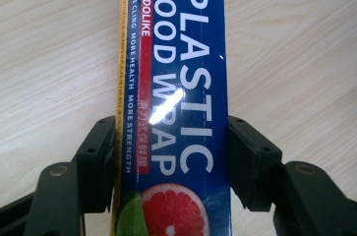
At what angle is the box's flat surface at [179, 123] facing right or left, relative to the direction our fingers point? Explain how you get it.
Normal (right, down, forward): (0.31, -0.21, -0.93)
Fingers: (-0.13, -0.30, 0.94)
Result: Right by 12°
